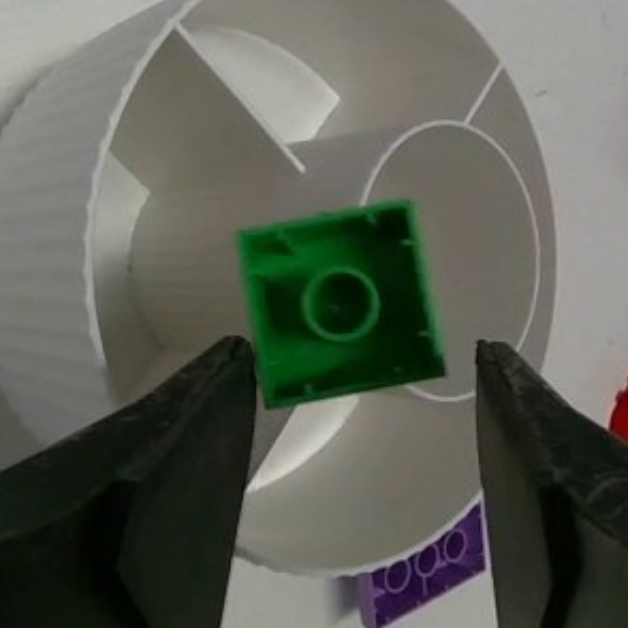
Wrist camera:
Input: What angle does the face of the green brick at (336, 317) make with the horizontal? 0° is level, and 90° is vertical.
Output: 41 degrees.
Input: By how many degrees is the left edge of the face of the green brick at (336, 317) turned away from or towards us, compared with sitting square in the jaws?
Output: 4 degrees towards.
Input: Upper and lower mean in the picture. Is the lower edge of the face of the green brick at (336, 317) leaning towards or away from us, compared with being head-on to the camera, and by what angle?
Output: 3 degrees away.
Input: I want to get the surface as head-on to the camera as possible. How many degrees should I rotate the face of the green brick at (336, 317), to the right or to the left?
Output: 0 degrees.
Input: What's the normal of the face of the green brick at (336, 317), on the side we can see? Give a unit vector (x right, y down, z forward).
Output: x=-0.03, y=0.04, z=-1.00
